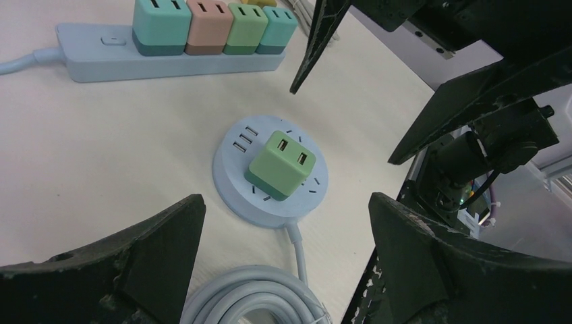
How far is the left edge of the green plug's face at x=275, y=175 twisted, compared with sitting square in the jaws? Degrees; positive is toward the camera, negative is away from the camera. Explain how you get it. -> Normal (right, down, forward): x=-0.32, y=0.64, z=-0.70
Line between the fingertips: x=1.00, y=-0.01, z=-0.01
Result: -18
